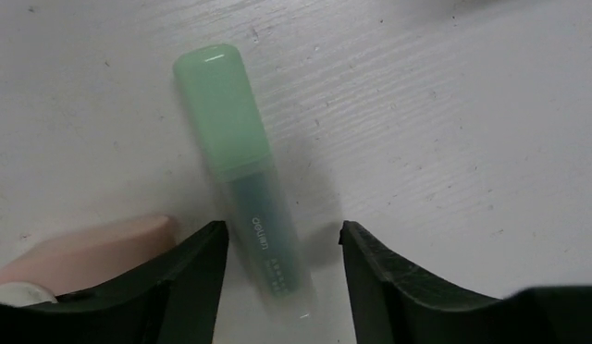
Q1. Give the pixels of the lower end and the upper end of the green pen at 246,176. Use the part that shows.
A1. 290,298 and 200,48

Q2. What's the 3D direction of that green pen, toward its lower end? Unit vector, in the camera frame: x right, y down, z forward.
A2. x=0.31, y=0.93, z=0.18

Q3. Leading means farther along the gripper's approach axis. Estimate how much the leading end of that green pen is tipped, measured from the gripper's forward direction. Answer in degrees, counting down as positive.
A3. -53

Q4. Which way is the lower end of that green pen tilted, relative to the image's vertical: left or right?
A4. right

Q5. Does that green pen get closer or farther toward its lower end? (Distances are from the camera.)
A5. farther

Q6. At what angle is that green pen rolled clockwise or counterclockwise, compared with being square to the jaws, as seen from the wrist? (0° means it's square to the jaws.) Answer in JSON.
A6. {"direction": "counterclockwise", "degrees": 21}

